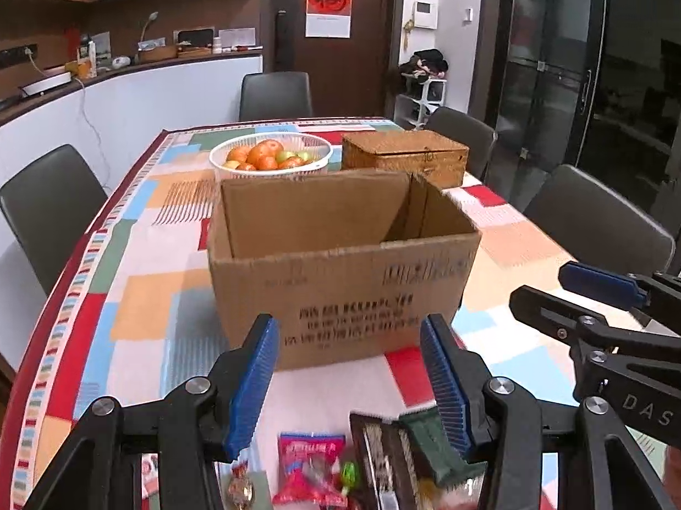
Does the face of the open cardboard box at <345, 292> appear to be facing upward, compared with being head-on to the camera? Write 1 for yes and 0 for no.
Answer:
0
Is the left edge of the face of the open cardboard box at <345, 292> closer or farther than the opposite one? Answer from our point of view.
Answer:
Closer.
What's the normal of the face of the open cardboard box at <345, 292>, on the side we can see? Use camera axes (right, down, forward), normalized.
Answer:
[0.22, 0.61, -0.76]
